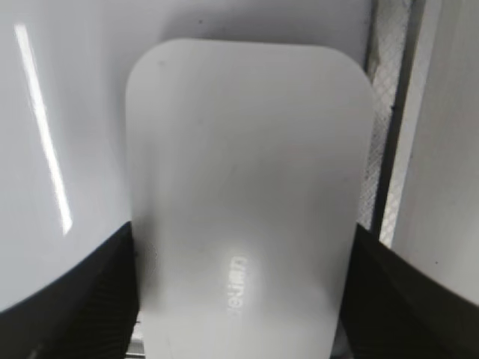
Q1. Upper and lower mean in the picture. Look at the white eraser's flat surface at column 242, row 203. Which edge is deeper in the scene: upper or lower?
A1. lower

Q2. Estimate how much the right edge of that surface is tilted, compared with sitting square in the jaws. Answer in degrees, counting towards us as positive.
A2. 4

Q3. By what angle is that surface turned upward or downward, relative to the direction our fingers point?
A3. up by 5°

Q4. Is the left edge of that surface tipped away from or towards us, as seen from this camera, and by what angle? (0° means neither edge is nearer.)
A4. away by 2°

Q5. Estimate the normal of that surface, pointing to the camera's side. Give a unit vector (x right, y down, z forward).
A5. x=-0.04, y=0.36, z=-0.93

